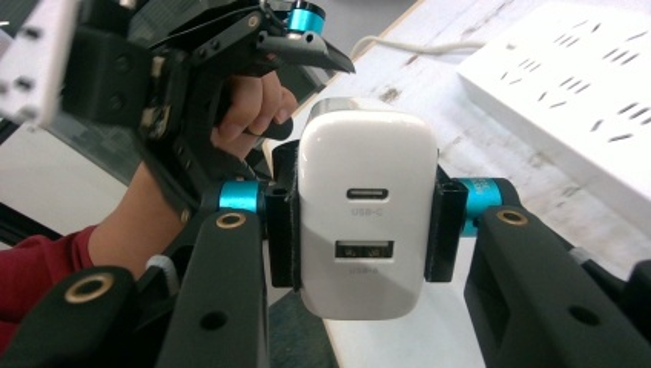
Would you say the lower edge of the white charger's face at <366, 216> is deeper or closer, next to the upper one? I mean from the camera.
deeper
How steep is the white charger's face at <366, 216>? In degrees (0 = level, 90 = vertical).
71°
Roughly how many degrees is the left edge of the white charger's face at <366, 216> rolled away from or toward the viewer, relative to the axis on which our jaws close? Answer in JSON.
{"direction": "away", "degrees": 2}
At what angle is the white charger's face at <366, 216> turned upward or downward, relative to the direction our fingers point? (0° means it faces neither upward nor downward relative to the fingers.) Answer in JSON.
{"direction": "up", "degrees": 4}
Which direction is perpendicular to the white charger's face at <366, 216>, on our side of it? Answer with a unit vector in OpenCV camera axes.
(-0.02, 0.25, -0.97)
